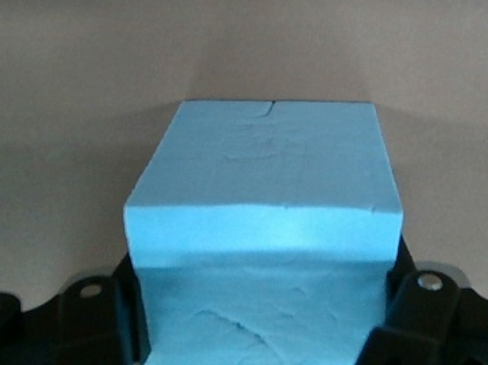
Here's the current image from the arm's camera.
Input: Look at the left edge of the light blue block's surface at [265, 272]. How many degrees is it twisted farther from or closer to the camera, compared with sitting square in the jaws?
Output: 0°.
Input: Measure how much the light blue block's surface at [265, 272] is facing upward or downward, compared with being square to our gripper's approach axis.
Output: 7° down.
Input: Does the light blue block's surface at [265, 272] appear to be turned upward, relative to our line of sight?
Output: No.
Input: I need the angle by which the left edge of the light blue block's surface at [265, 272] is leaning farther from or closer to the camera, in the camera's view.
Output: 4° farther.
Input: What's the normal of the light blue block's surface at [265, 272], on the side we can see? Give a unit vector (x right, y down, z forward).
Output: (-0.10, 0.49, -0.87)
